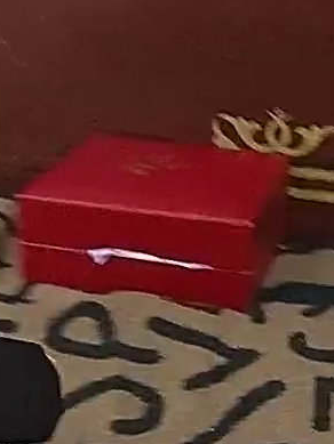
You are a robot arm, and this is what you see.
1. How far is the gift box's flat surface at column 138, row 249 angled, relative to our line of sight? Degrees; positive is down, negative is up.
14
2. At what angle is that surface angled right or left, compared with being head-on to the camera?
21° left
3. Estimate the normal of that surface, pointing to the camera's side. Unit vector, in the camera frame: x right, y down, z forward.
x=-0.32, y=0.19, z=-0.93
